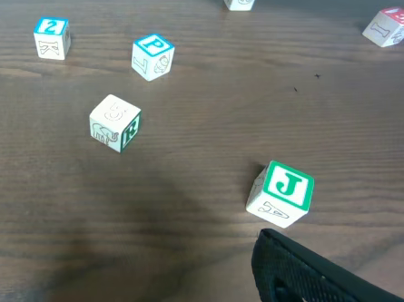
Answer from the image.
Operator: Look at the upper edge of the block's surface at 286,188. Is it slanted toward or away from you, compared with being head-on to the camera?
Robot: Away
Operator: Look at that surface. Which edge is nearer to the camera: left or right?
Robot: Left
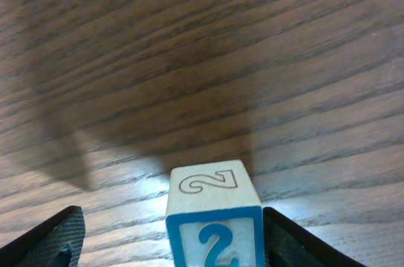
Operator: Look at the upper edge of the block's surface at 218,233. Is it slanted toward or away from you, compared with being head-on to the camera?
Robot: Toward
